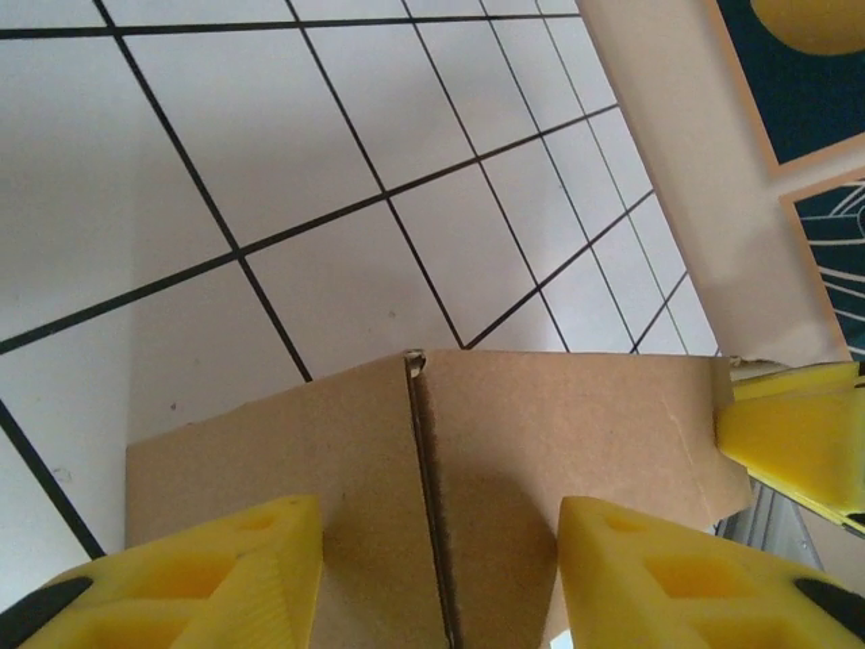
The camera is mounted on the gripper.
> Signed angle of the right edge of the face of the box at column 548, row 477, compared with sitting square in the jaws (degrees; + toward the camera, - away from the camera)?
-44
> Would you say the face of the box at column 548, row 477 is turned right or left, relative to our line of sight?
Right.
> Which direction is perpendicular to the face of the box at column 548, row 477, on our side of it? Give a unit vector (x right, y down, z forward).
(0.69, -0.22, -0.69)
